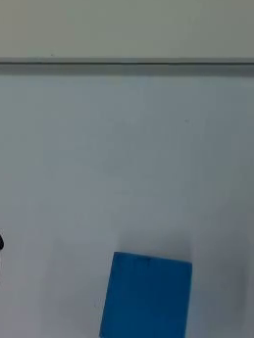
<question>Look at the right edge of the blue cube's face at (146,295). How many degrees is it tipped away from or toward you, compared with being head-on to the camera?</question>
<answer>toward by 3°</answer>
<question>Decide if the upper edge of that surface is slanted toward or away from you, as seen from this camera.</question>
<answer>away</answer>
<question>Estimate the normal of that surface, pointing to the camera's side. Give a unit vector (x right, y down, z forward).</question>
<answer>(-0.09, -0.37, -0.92)</answer>
